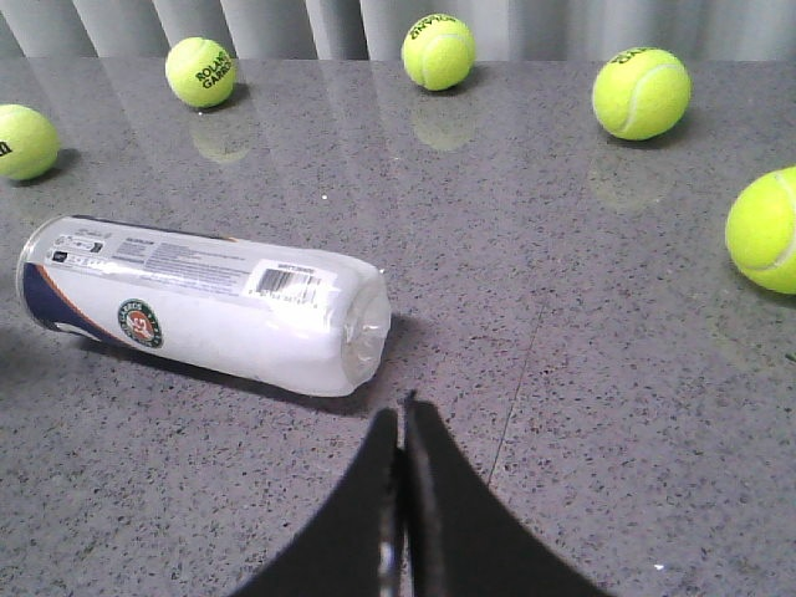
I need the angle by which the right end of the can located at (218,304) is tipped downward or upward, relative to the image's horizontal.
Down by 13 deg
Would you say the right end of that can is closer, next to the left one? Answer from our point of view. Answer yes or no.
Yes
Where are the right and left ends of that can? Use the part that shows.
(386,341) and (19,260)
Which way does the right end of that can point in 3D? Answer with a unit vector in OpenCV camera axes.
(0.92, 0.18, -0.34)
